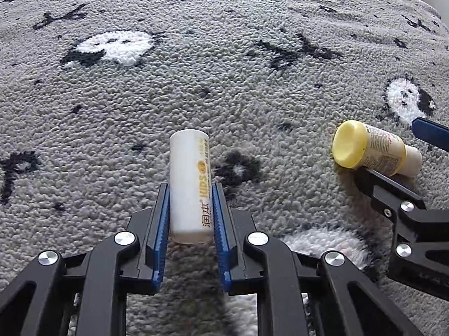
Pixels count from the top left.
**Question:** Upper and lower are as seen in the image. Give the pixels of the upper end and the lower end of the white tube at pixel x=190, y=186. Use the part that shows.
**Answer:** x=186, y=129 and x=194, y=243

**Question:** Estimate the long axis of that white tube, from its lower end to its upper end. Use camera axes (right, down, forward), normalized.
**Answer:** [-0.13, -0.86, 0.50]

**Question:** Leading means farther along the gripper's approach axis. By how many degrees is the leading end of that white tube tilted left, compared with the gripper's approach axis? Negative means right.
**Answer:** 4

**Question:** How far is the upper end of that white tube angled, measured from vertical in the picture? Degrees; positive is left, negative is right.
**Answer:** 4

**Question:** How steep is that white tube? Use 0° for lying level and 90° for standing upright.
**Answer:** 4°

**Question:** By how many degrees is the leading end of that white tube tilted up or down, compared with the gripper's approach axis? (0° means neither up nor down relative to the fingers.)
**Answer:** Up by 35°

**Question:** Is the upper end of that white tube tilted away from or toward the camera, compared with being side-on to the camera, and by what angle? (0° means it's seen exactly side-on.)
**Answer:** Away by 28°

